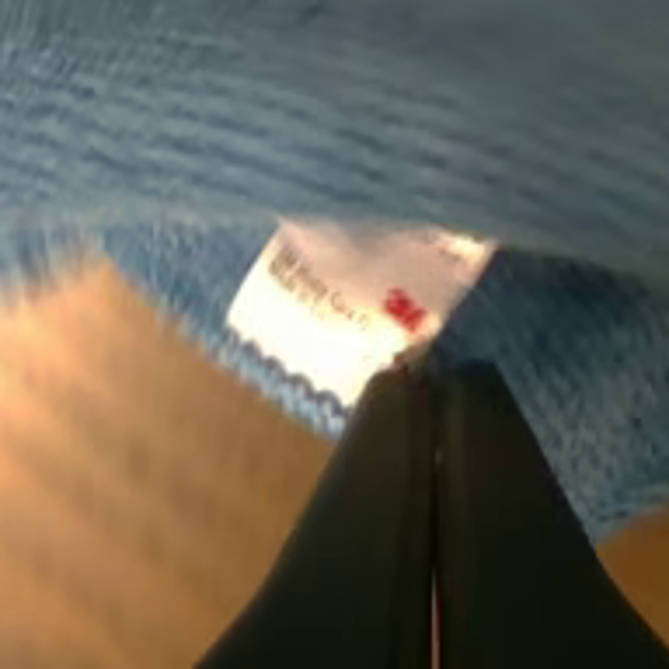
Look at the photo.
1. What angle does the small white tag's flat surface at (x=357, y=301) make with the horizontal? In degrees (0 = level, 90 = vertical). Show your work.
Normal (right, down, forward): (-0.15, 0.37, -0.92)
Up: (-0.14, 0.40, -0.90)
Result: 2 deg.
